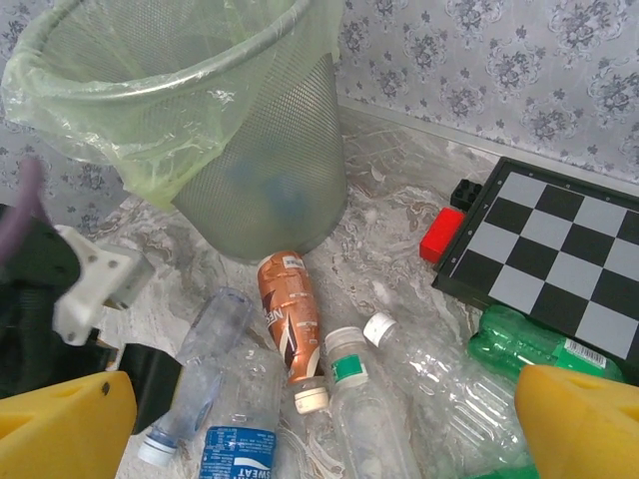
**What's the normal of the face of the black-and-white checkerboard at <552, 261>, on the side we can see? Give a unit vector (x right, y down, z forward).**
x=-0.20, y=-0.54, z=-0.82

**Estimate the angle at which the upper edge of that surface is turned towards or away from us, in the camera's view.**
Away by 31°.

